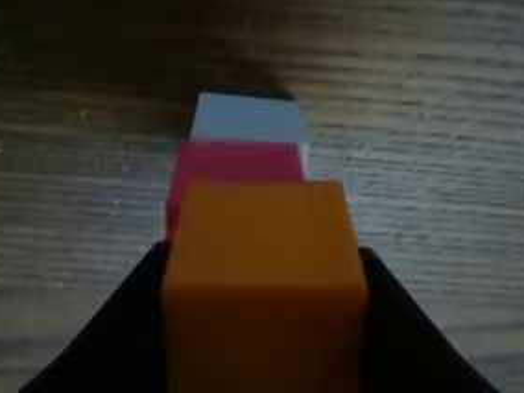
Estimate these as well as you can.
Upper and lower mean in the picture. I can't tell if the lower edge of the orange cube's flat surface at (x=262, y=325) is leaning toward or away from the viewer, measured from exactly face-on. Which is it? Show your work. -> Normal (right, down, forward): x=0.02, y=0.39, z=-0.92
Result: Away from the viewer
